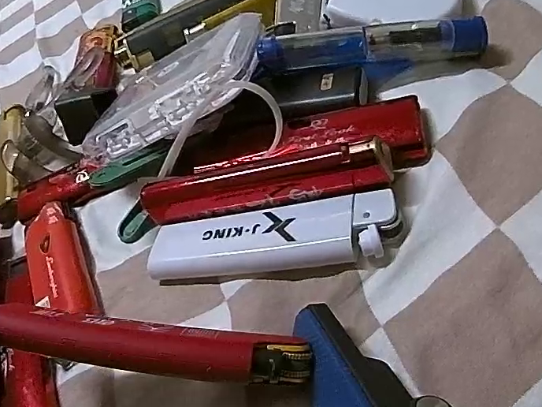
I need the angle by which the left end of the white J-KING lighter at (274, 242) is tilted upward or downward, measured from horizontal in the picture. 9 degrees downward
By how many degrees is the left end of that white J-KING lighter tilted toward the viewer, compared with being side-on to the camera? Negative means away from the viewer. -22
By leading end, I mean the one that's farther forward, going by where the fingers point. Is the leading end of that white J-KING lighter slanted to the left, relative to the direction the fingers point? Yes
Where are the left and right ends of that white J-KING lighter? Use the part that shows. (146, 259) and (401, 221)
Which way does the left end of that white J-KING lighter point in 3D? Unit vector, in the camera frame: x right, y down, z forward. [-0.92, 0.17, 0.35]
